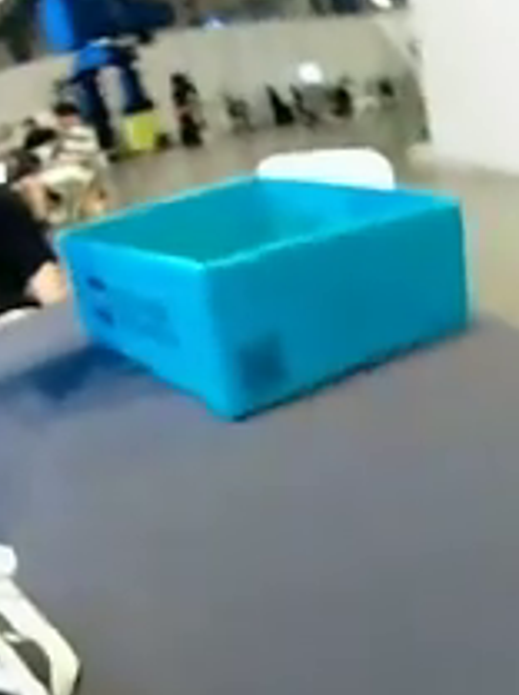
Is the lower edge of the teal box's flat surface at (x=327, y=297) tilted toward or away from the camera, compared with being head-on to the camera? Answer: Away.
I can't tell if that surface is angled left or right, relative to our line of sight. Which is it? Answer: Right.
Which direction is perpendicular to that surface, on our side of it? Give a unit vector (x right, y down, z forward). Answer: (0.54, 0.24, -0.81)
